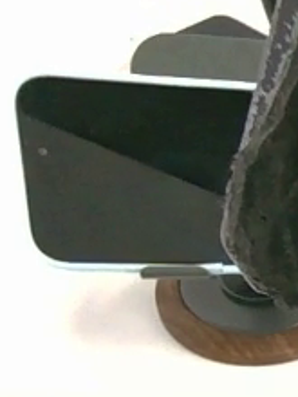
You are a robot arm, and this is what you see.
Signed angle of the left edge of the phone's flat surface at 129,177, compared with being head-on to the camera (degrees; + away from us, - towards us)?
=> 16
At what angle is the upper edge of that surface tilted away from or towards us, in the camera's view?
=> 4 degrees away
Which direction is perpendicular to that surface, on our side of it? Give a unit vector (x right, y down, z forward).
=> [-0.26, -0.05, -0.96]
